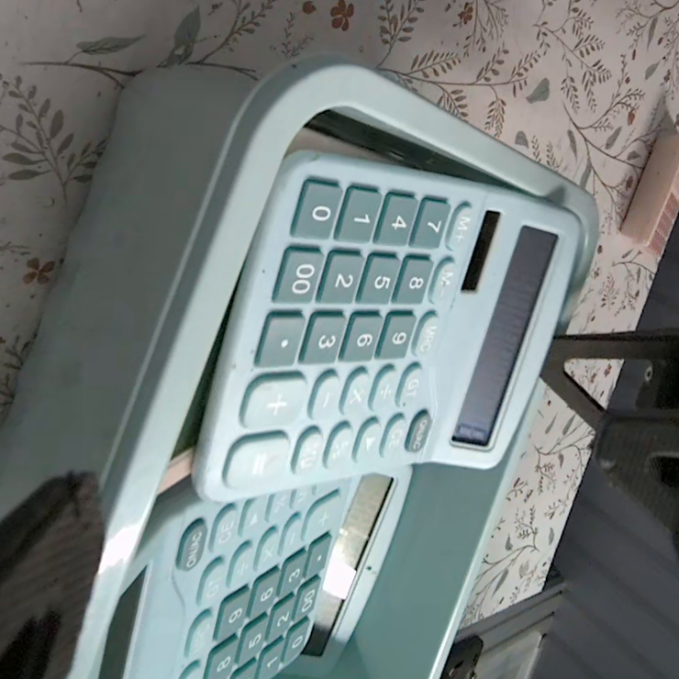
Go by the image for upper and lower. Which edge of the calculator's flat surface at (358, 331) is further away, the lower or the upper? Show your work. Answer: Normal (right, down, forward): [0.59, 0.46, -0.67]
Result: The lower edge
